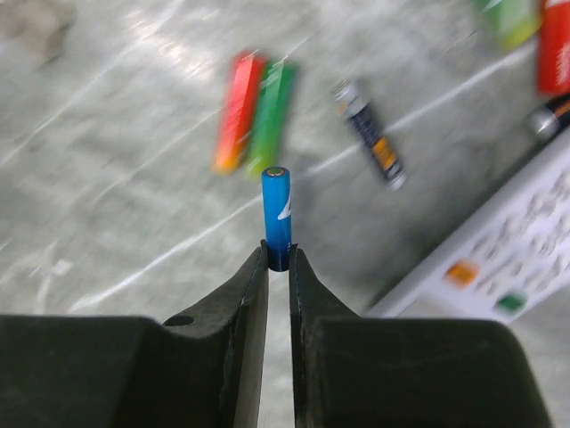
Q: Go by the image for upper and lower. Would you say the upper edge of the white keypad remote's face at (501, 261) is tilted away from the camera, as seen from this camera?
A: no
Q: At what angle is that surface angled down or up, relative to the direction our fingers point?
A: up by 19°
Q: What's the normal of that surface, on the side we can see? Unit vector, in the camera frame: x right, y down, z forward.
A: [-0.15, 0.51, -0.85]
